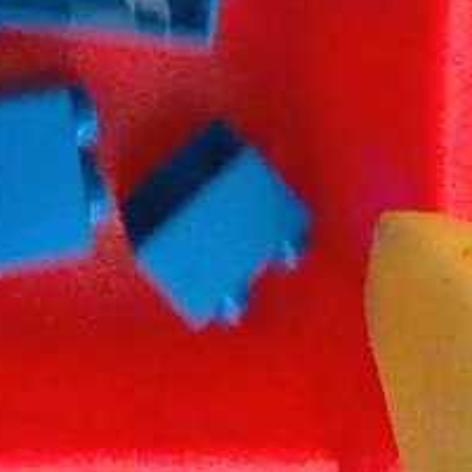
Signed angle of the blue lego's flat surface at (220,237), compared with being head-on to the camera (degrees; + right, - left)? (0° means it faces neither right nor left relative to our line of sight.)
13
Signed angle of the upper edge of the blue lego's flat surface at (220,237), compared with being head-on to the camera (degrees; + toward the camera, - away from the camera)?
20
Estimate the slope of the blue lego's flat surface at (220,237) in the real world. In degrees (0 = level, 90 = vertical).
2 degrees
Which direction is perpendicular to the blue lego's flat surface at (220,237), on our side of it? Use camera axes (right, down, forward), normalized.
(0.23, 0.33, -0.92)
